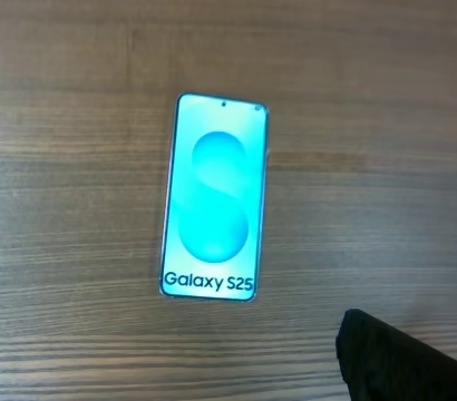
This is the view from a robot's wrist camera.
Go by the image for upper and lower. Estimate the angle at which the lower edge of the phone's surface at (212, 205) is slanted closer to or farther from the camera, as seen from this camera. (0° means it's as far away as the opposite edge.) Closer to the camera by 5 degrees.
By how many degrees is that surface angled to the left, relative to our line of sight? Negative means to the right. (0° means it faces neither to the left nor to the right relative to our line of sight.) -15
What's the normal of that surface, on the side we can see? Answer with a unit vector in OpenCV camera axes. (0.31, -0.09, -0.95)
